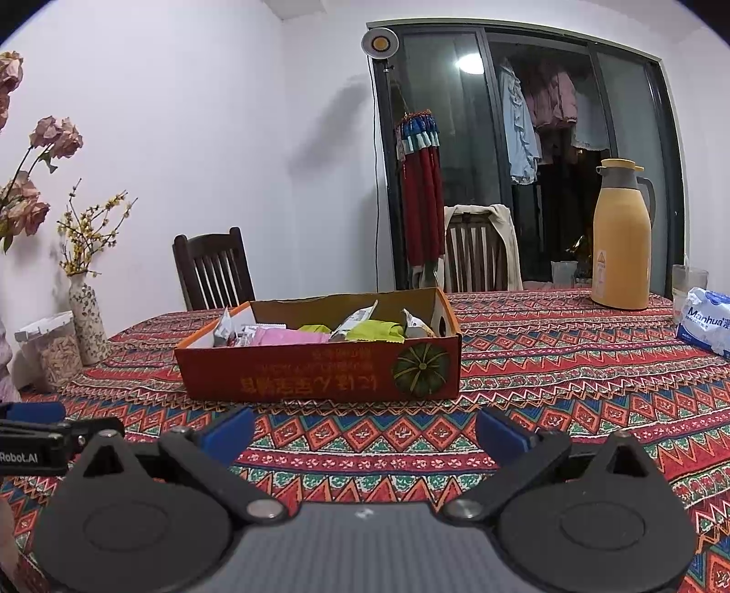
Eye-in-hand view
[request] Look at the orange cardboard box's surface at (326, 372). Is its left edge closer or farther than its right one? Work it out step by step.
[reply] Normal (right, down, forward): (-0.11, 0.27, -0.96)
Result: Farther.
